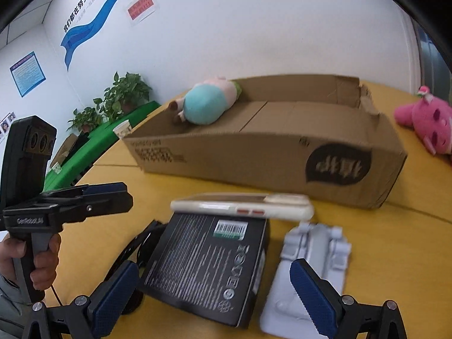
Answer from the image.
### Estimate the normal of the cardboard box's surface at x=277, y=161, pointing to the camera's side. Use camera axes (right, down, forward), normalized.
x=-0.44, y=0.66, z=-0.61

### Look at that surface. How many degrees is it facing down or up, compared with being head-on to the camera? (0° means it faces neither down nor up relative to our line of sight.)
down by 40°

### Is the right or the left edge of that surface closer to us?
the right edge

